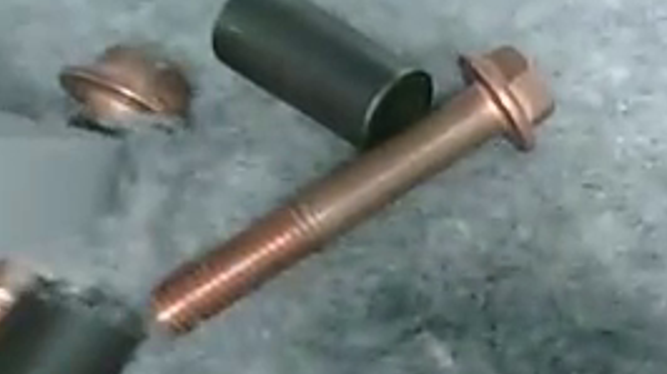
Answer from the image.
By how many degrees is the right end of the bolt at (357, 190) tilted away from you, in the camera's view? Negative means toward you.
1
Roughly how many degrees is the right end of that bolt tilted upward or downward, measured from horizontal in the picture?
Up by 33 degrees.
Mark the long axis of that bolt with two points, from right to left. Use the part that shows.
(539, 72) and (155, 320)
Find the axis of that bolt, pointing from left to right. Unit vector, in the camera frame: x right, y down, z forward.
(0.82, -0.58, 0.01)
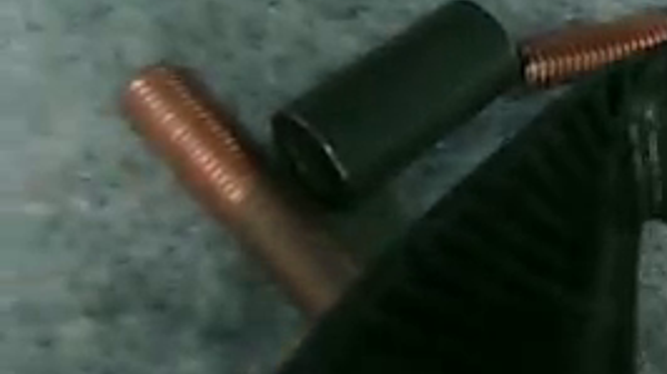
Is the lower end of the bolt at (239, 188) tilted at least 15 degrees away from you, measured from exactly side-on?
Nope.
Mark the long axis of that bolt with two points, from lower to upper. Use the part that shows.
(339, 299) and (137, 74)
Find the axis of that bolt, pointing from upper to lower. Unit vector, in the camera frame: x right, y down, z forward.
(0.62, 0.69, -0.38)
